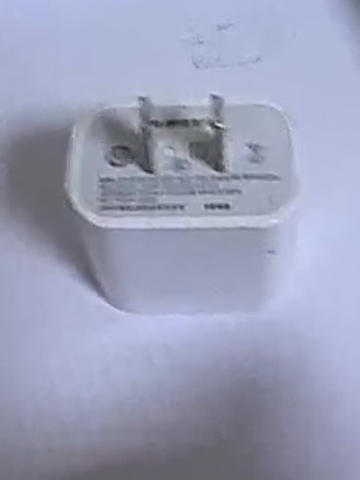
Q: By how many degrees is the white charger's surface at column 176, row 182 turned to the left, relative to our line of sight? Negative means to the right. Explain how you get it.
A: Normal (right, down, forward): (-0.08, -0.38, -0.92)
Result: 5
